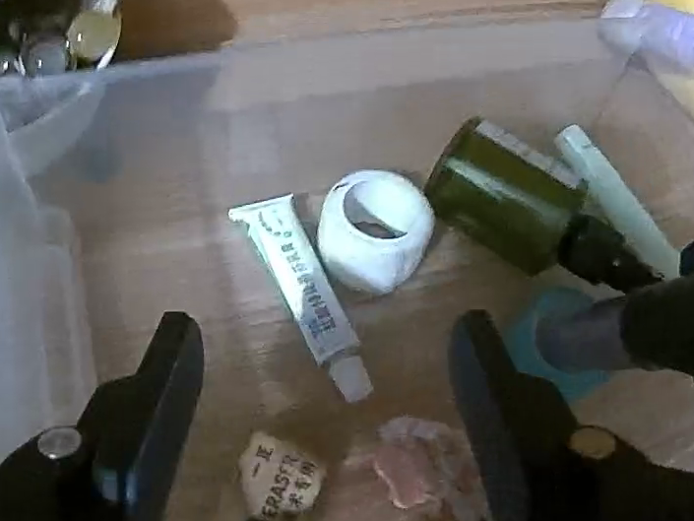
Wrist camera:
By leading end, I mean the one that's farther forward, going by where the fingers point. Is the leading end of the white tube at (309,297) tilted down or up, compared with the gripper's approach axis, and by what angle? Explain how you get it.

Ends: upper (259,194); lower (362,399)
Axis, lower to upper (right, down, forward): (-0.43, -0.76, 0.50)
Fingers: (-0.04, -0.40, 0.92)
Result: Up by 32°

